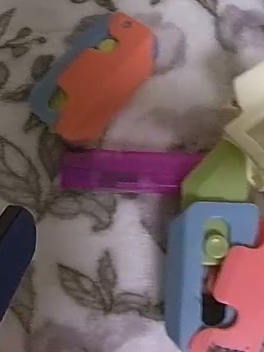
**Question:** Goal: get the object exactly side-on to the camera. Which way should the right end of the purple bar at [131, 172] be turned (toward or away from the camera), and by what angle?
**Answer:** Turn it 3 degrees away from the camera.

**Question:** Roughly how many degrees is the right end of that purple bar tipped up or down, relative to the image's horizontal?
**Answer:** 1 degree up.

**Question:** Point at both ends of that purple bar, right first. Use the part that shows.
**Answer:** [204, 170] and [59, 172]

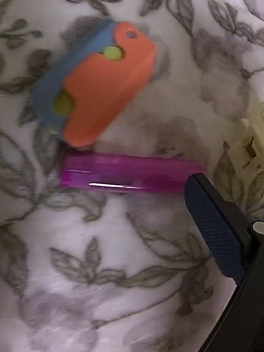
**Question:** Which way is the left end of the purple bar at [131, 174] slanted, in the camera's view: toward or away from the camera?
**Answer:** Toward.

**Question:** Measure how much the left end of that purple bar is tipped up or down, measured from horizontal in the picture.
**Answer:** 4 degrees up.

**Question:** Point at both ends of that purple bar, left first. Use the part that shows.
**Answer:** [59, 168] and [202, 177]

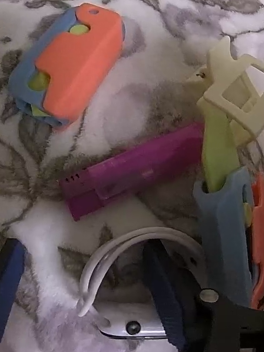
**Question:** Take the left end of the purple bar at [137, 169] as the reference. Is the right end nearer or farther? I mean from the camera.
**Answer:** Farther.

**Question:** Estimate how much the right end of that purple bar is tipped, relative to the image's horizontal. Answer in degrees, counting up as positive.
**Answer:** 24

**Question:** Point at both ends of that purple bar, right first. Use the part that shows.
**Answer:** [208, 136] and [65, 201]

